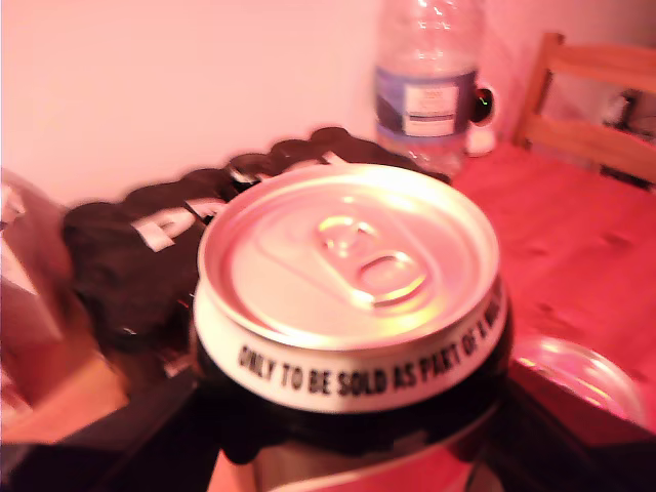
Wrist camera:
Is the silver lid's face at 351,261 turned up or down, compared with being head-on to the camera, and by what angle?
47° up
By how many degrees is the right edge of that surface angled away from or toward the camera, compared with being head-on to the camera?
1° toward
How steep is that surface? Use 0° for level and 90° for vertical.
6°
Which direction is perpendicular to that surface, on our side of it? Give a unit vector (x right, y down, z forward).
x=-0.05, y=-0.75, z=-0.66
